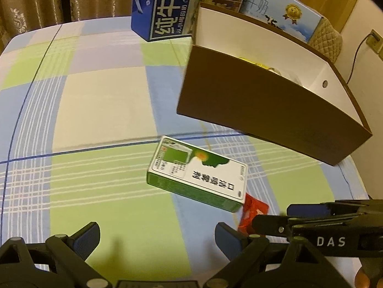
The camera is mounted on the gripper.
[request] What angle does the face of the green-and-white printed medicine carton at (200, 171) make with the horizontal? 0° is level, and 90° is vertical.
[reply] 3°
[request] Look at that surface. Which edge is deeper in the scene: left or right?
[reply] Right
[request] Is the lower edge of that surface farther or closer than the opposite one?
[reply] Closer
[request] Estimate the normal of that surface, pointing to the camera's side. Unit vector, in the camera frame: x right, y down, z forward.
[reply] x=0.22, y=-0.60, z=-0.76
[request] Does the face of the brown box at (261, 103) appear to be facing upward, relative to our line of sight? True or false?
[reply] False
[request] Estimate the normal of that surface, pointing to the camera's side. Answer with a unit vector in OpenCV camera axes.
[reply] x=-0.12, y=0.80, z=-0.58
